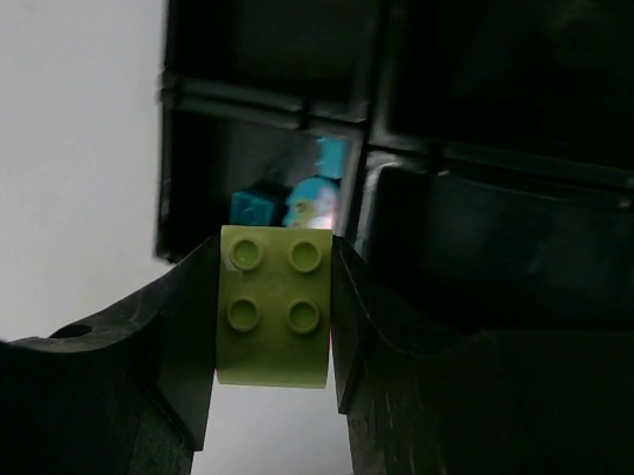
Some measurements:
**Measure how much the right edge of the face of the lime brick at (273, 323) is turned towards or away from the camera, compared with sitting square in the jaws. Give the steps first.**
Normal (right, down, forward): (0.07, -0.01, -1.00)
Line between the fingertips: (1.00, 0.00, 0.04)
Result: 2° away

